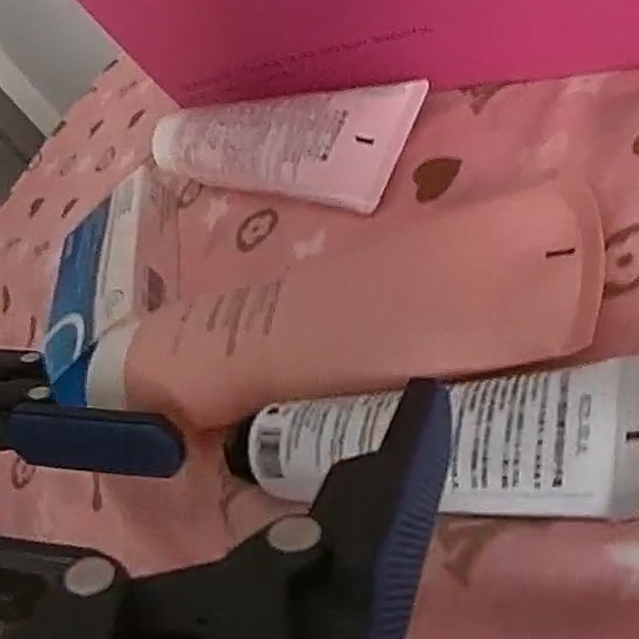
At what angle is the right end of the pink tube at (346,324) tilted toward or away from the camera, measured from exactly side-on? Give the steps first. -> Ends: right (610,249); left (86,394)
Axis, left to right (right, down, forward): x=0.86, y=-0.25, z=-0.44
Result: 28° toward the camera
